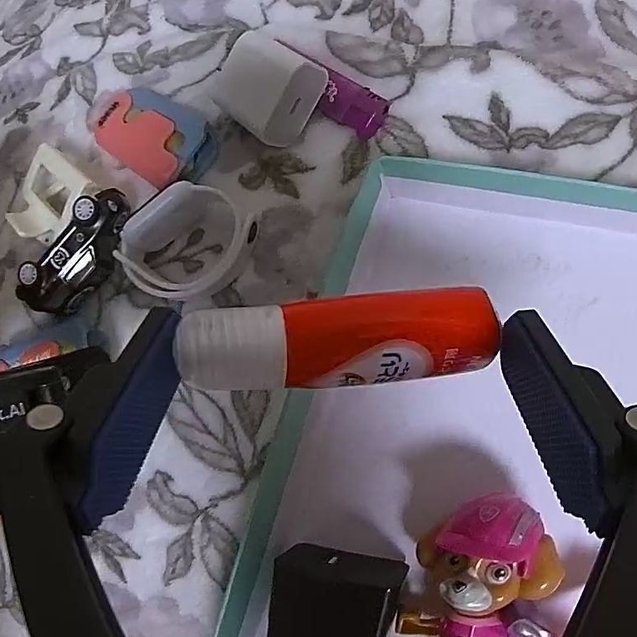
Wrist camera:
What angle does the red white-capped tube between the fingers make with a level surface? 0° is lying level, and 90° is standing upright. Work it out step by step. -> Ends: right (499, 322); left (174, 354)
Axis, left to right (right, down, forward): x=0.99, y=-0.09, z=0.04
Up: x=-0.26, y=-0.22, z=-0.94
Result: 16°
